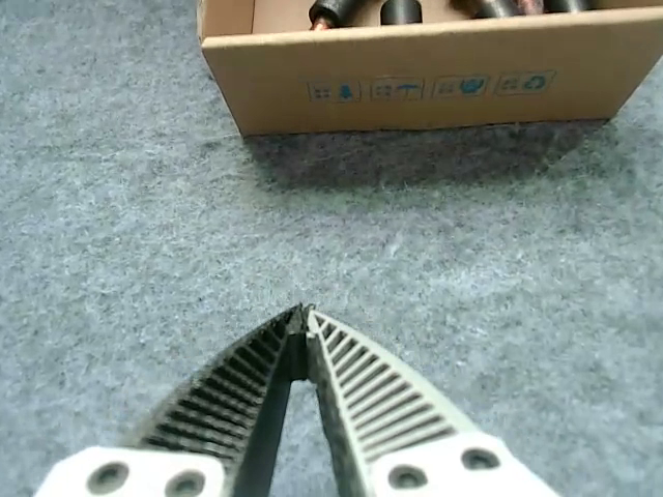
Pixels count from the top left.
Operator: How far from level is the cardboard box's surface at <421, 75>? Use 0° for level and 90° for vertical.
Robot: 89°
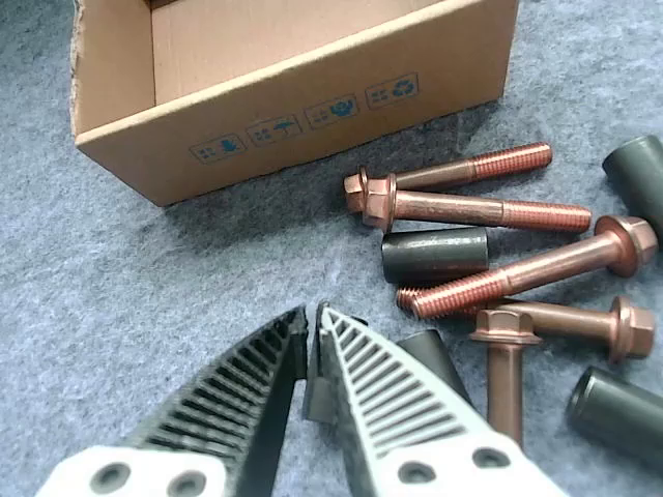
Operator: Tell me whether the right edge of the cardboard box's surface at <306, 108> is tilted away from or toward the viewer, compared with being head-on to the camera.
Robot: away
